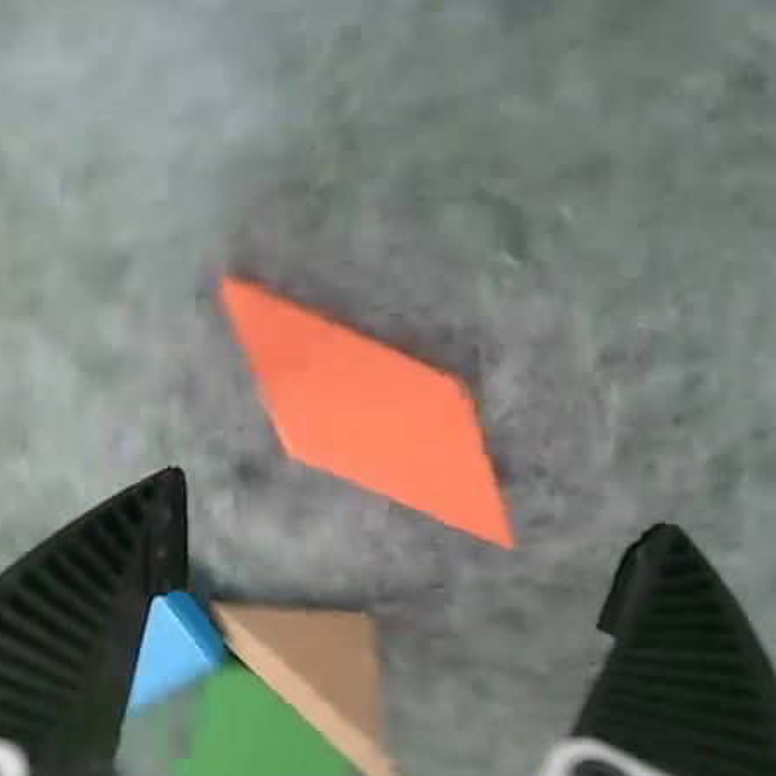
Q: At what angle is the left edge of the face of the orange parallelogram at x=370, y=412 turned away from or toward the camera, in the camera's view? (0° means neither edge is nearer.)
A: 8° toward.
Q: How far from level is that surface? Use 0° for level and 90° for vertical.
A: 2°.
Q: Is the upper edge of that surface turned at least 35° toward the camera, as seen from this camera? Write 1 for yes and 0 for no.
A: 0
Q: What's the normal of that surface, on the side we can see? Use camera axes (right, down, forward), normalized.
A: (0.15, 0.33, -0.93)
